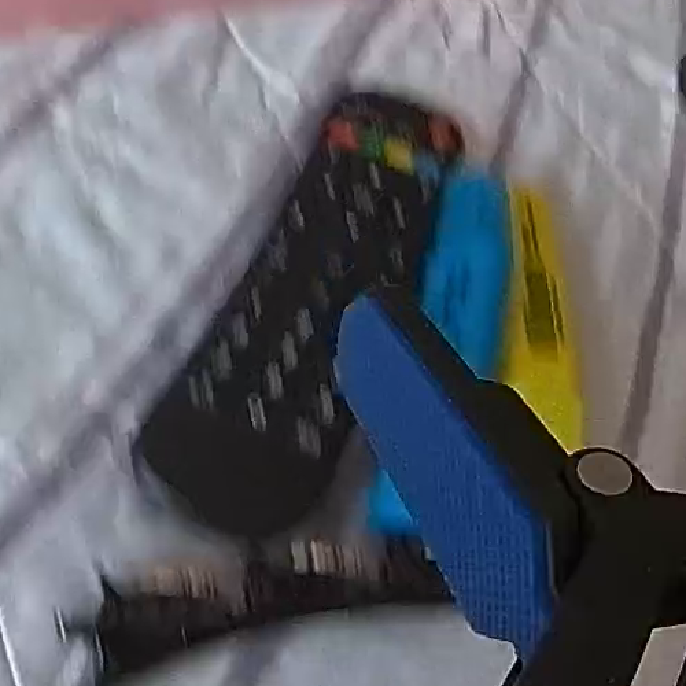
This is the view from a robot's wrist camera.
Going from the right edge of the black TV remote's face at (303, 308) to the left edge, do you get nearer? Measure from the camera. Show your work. Normal (right, down, forward): (0.29, -0.51, -0.81)
Result: Yes
